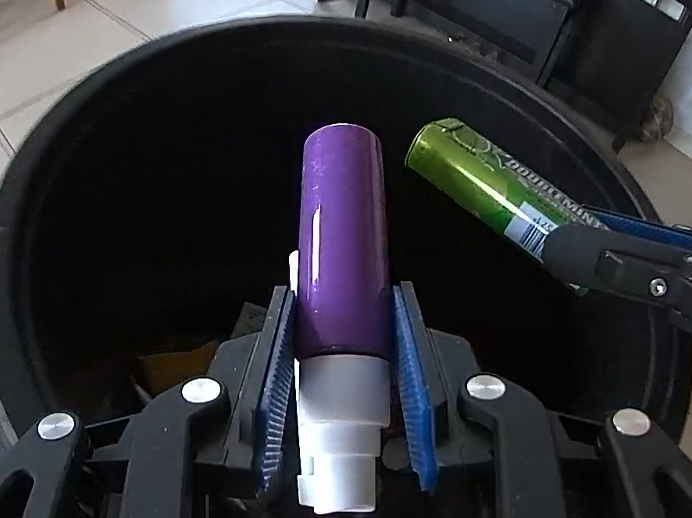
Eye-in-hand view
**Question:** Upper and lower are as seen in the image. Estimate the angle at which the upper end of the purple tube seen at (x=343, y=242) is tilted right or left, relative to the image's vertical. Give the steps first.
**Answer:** Ends: upper (x=347, y=124); lower (x=340, y=360)
Result: 2 deg right

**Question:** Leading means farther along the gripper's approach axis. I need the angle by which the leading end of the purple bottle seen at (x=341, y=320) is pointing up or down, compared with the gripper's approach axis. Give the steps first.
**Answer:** Ends: upper (x=343, y=124); lower (x=339, y=513)
Axis, lower to upper (right, down, forward): (0.00, -0.88, 0.47)
Fingers: (-0.01, -0.41, 0.91)
Result: 37 deg up

